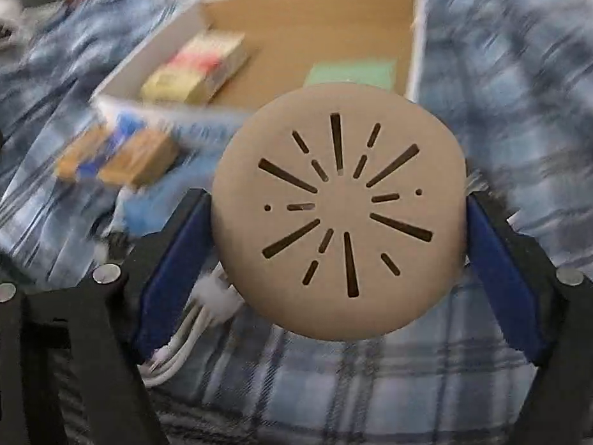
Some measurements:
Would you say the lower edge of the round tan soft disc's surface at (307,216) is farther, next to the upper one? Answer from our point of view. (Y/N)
N
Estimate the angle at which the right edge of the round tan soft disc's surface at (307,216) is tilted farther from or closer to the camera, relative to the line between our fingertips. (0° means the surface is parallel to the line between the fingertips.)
Closer to the camera by 2 degrees.
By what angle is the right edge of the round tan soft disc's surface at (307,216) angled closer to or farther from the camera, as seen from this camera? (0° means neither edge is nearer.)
Closer to the camera by 6 degrees.
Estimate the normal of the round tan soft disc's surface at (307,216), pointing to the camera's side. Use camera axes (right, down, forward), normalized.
(-0.12, -0.16, -0.98)
